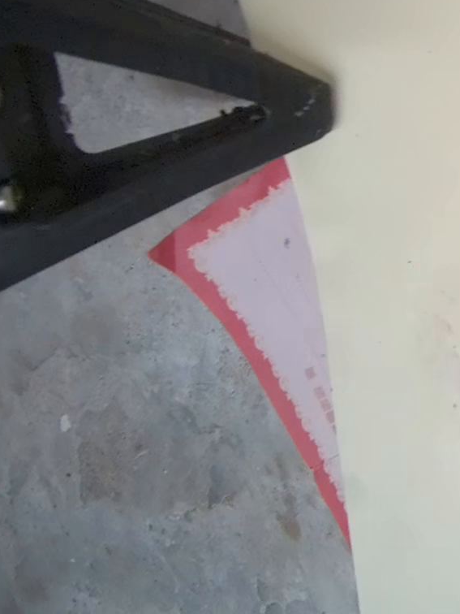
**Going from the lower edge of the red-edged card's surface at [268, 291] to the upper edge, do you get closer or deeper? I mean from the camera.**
closer

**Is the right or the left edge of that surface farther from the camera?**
left

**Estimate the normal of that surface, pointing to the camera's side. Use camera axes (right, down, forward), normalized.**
(-0.73, 0.38, -0.57)

